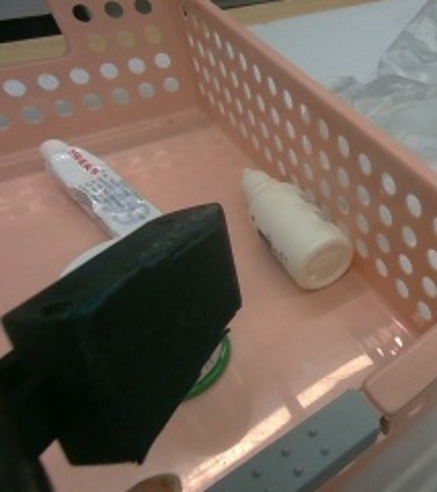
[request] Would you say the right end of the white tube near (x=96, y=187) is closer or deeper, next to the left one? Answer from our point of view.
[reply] Closer.
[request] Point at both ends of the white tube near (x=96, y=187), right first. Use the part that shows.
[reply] (x=139, y=229) and (x=46, y=141)
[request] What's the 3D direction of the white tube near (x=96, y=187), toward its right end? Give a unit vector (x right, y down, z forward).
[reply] x=0.57, y=0.55, z=-0.61
